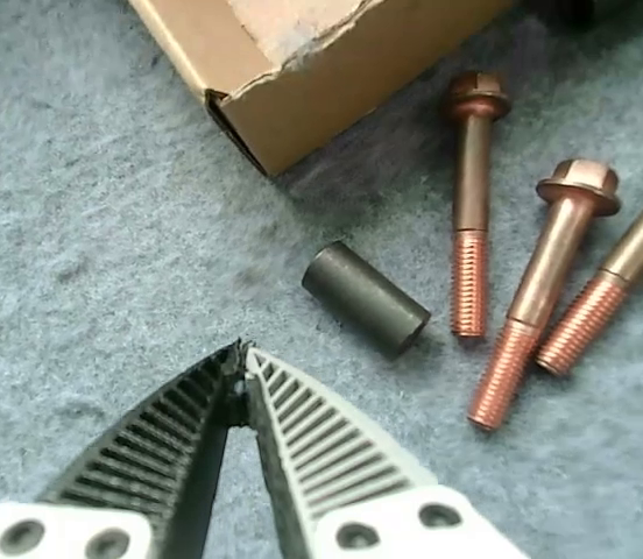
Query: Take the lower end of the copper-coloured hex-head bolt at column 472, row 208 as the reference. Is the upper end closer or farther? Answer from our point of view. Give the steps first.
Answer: Ends: upper column 478, row 70; lower column 466, row 336
Axis, lower to upper (right, down, forward): (0.08, -0.99, 0.14)
Result: Farther.
